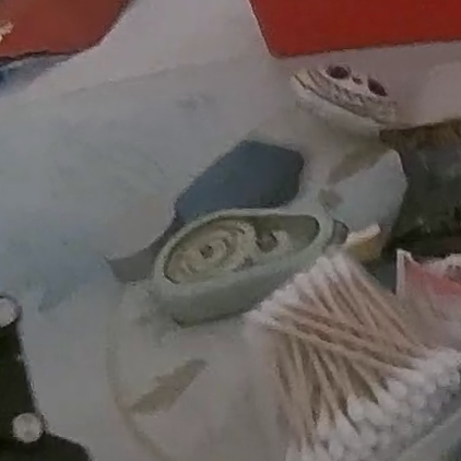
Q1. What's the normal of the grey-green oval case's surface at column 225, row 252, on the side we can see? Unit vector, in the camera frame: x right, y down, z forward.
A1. x=-0.40, y=-0.72, z=-0.56

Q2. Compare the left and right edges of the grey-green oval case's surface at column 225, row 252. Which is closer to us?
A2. Right

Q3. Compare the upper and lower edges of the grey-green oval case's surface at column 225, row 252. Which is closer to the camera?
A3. Lower

